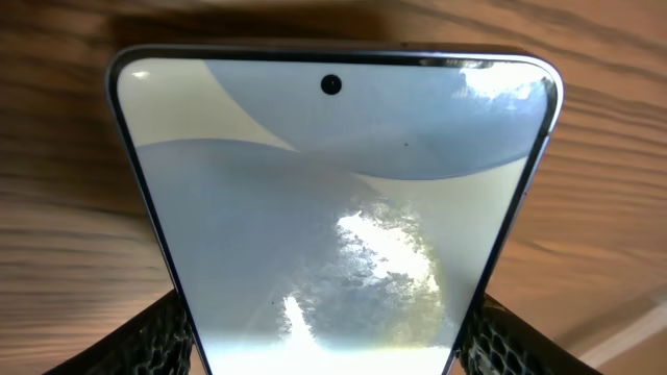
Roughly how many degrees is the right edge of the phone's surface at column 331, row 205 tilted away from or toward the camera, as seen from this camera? 0°
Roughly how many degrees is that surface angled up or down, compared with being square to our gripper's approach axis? Down by 6°
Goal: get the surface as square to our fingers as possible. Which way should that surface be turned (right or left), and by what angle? Turn it left by 1°
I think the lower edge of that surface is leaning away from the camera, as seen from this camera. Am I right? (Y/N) Y
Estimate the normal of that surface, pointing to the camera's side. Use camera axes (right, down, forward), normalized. (0.01, 0.53, -0.85)
